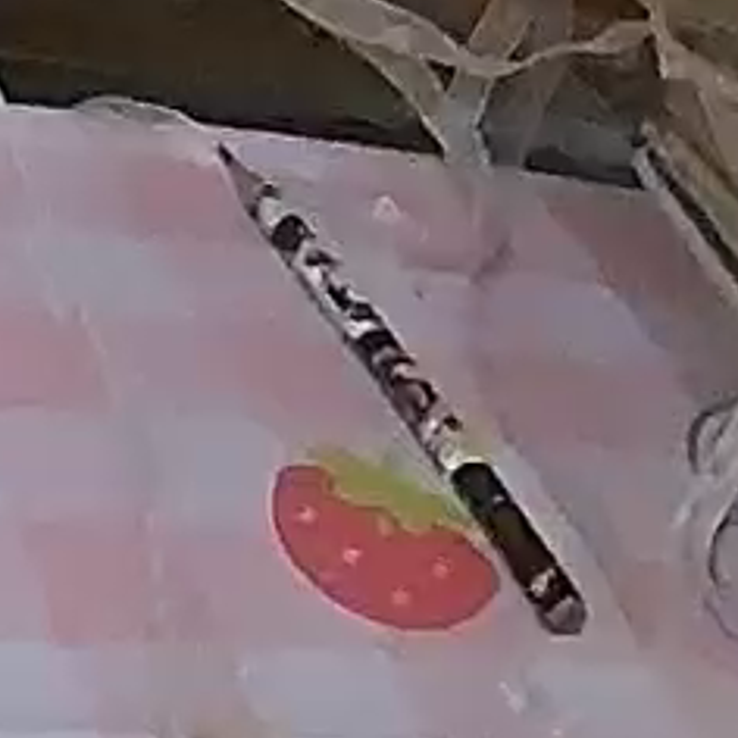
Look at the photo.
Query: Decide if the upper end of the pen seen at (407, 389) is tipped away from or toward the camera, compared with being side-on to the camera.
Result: Away
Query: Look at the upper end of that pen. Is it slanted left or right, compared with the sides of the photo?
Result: Left
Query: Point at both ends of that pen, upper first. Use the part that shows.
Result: (224, 157) and (576, 632)
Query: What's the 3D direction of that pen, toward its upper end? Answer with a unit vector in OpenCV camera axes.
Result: x=-0.45, y=-0.58, z=0.68
